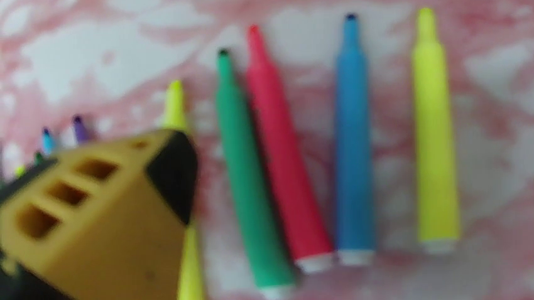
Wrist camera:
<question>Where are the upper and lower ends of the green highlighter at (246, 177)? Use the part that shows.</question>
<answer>(223, 49) and (279, 298)</answer>
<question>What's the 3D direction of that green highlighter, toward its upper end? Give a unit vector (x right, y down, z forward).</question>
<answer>x=-0.18, y=-0.91, z=0.36</answer>
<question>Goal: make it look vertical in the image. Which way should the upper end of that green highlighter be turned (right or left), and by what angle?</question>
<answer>Turn it right by 13°.</answer>
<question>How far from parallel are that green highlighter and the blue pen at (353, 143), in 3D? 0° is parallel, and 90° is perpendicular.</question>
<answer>16°.</answer>
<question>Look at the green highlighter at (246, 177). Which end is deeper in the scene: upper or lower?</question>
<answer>Upper.</answer>
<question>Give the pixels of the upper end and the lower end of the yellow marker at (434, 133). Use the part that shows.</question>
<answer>(423, 8) and (441, 253)</answer>
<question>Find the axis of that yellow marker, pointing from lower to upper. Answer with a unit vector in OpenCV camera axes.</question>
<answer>x=0.13, y=-0.95, z=0.30</answer>
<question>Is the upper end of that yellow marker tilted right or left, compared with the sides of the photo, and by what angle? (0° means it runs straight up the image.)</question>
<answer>Left by 4°.</answer>
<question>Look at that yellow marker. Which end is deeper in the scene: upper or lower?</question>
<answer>Upper.</answer>
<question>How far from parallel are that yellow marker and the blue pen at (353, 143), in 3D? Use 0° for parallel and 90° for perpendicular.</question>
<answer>3°.</answer>
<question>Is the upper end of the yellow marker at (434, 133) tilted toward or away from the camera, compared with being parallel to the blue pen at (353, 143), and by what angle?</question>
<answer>Toward by 1°.</answer>
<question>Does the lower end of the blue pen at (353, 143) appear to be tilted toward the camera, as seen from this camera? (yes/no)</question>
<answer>Yes.</answer>
